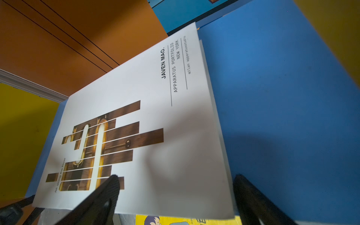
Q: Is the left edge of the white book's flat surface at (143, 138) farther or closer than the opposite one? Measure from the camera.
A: Farther
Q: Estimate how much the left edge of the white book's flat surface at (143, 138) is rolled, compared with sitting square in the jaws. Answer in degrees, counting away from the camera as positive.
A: 28
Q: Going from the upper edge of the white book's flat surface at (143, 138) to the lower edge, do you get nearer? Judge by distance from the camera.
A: Yes
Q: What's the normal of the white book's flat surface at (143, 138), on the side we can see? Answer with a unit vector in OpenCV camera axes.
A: [-0.44, -0.33, -0.83]
